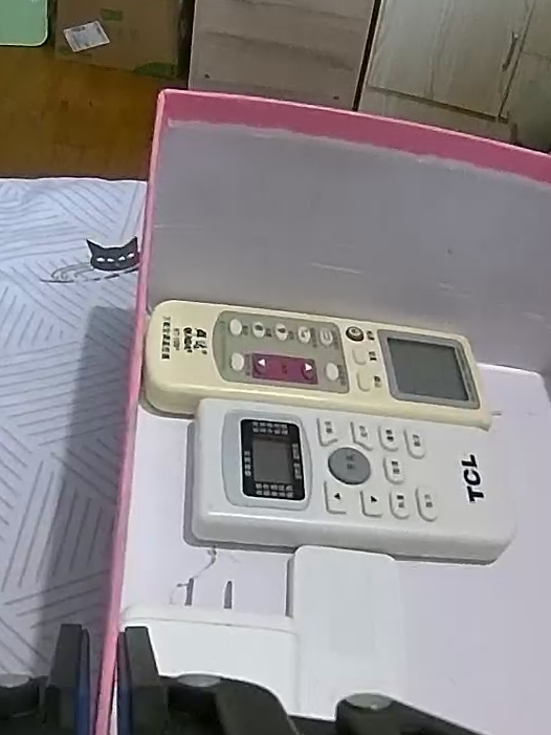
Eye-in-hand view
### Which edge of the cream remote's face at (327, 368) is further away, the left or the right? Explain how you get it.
Normal (right, down, forward): (0.22, -0.68, -0.70)
Result: The right edge

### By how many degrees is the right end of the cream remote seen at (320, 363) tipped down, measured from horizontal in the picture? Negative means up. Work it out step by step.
Ends: right (494, 385); left (145, 346)
Result: 6

